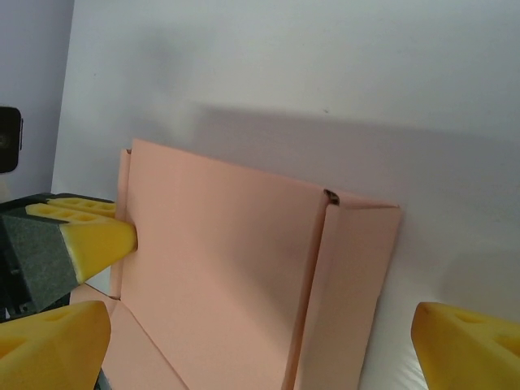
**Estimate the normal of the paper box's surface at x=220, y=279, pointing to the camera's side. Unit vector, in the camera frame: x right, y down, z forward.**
[-0.73, -0.03, -0.68]

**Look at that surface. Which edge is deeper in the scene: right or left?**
left

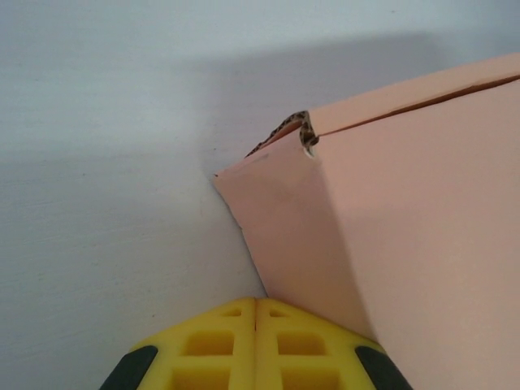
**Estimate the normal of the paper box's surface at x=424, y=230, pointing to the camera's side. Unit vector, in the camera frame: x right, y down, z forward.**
[0.29, -0.06, -0.95]

